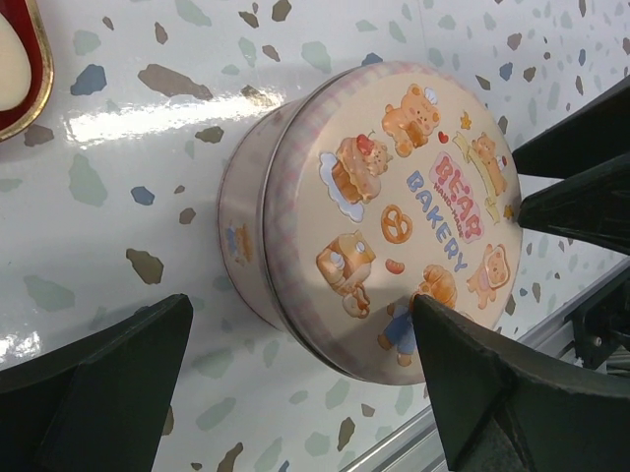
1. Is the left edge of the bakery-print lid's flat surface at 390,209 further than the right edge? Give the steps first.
Normal (right, down, forward): x=0.46, y=0.03, z=-0.89
Result: nope
